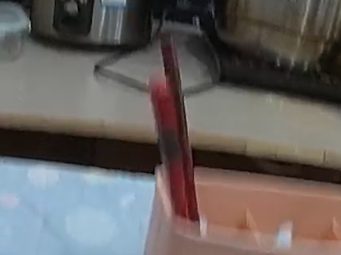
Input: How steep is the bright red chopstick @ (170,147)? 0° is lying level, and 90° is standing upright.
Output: 68 deg
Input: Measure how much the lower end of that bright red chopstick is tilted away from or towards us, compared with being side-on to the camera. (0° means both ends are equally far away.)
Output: away from us by 41 deg
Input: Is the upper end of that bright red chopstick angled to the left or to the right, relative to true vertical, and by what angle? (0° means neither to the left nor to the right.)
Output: to the left by 16 deg
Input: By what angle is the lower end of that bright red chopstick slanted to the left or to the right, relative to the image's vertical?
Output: to the right by 9 deg
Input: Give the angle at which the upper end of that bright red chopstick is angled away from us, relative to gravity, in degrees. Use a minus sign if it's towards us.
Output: -15
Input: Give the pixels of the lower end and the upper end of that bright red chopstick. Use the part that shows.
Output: (181,219) and (158,75)
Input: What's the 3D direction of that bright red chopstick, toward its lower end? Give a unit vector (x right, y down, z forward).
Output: (0.12, 0.78, 0.61)
